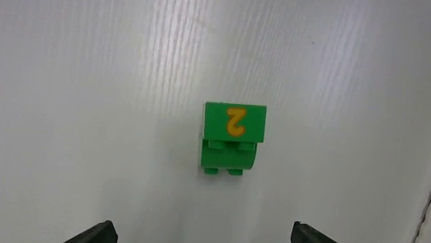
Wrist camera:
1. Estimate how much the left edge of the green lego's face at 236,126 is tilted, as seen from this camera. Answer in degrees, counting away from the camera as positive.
-6
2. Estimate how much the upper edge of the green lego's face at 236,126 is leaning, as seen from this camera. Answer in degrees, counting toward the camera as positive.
4
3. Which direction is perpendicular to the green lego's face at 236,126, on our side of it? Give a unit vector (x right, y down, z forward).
x=0.05, y=0.06, z=-1.00
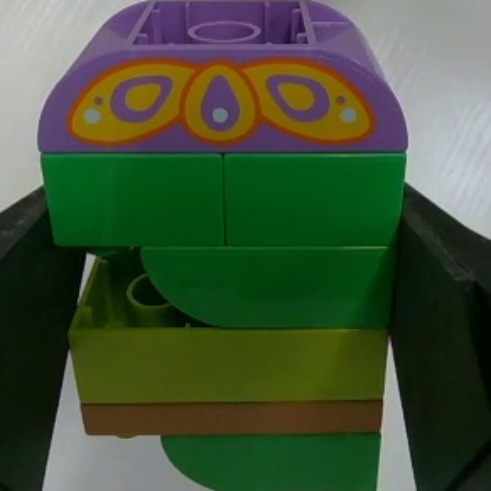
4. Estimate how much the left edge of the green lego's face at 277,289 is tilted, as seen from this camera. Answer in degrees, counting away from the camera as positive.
-3
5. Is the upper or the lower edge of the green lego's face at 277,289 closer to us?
the upper edge
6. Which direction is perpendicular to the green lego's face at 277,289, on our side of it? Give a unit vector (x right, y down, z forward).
x=0.00, y=0.55, z=-0.83
